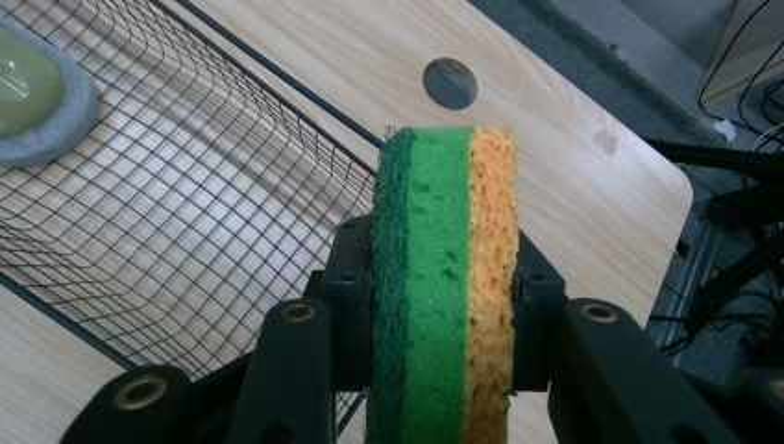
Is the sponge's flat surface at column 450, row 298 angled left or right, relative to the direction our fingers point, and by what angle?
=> 4 degrees right
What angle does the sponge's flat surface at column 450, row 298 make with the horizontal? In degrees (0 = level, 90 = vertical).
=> 12 degrees
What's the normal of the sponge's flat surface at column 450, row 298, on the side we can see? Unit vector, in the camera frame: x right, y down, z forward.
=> x=0.07, y=-0.13, z=-0.99
